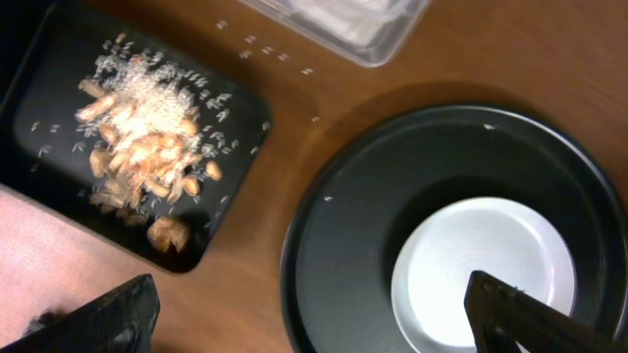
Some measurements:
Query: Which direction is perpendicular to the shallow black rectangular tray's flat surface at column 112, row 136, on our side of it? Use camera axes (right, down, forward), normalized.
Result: (0.01, 0.04, -1.00)
